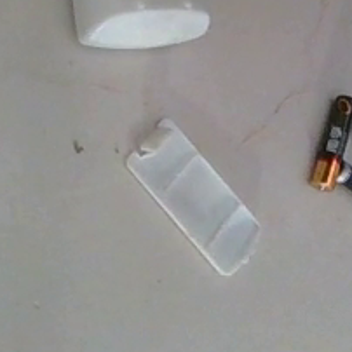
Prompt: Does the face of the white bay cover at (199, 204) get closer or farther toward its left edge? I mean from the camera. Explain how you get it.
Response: Normal (right, down, forward): (0.51, -0.04, -0.86)
Result: closer

